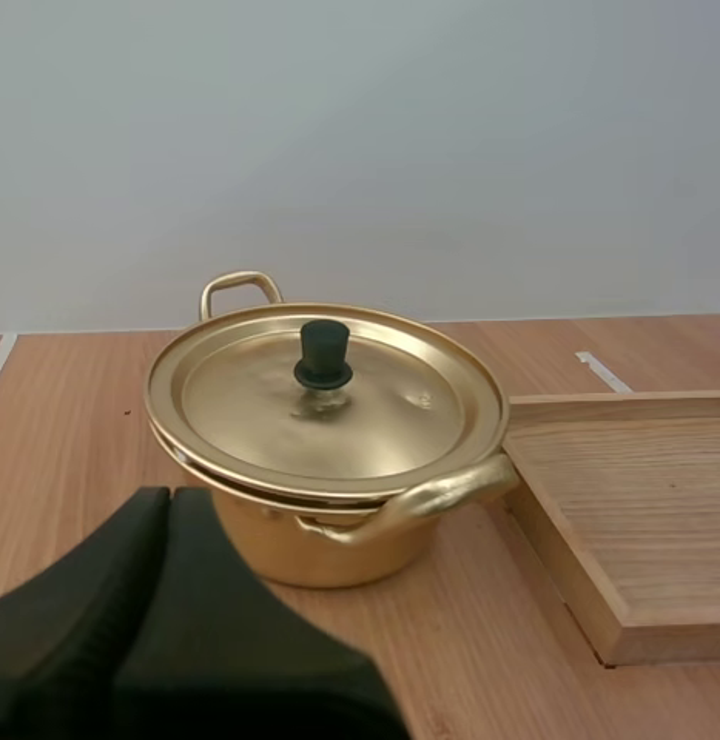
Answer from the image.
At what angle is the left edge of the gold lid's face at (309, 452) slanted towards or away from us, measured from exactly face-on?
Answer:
5° towards
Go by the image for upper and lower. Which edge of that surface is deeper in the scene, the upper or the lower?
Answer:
upper
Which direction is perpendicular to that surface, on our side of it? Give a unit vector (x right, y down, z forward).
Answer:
(0.09, -0.87, -0.48)
